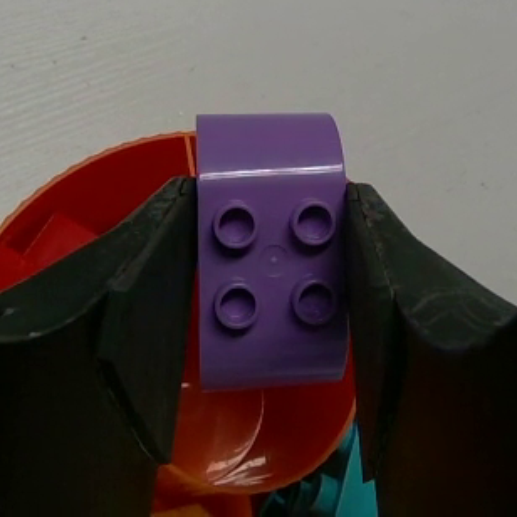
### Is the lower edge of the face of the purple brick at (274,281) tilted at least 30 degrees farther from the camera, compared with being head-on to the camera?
no

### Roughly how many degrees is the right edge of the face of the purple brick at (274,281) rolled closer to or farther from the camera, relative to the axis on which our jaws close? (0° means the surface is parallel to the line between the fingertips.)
6 degrees farther

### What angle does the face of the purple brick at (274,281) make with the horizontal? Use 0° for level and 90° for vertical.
32 degrees

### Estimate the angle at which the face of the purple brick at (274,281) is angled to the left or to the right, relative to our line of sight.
4 degrees right

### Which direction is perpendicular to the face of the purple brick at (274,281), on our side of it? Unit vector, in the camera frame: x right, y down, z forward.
[0.05, 0.21, -0.98]

